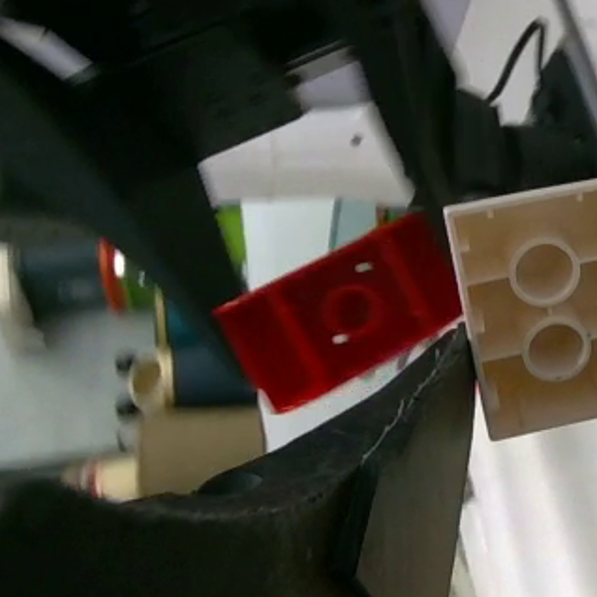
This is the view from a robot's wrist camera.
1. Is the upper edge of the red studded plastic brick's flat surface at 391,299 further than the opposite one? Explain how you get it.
Normal (right, down, forward): x=-0.10, y=0.16, z=-0.98
Result: No.
